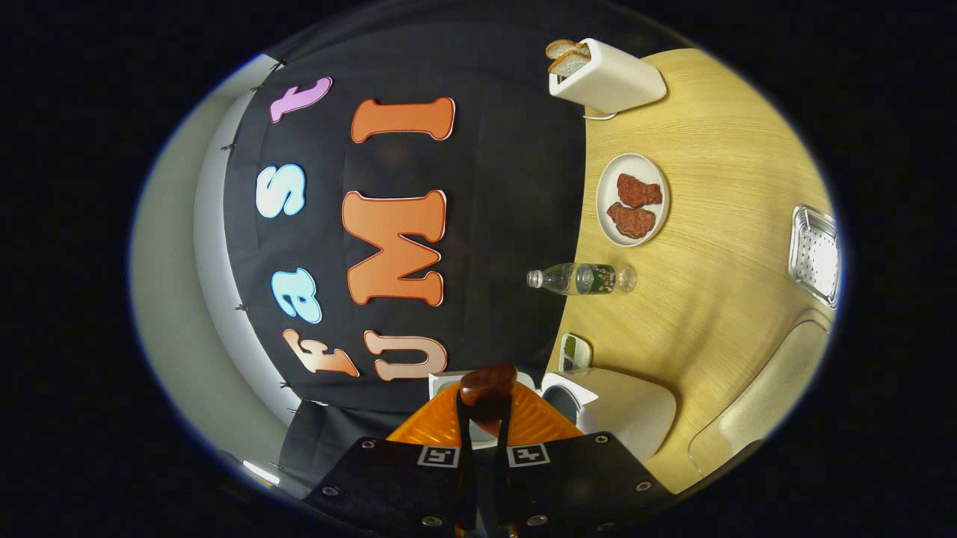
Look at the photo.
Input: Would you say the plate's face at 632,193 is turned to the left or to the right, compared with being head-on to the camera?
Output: left
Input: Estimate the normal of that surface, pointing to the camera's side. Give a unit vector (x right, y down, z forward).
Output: (-0.99, 0.02, -0.16)
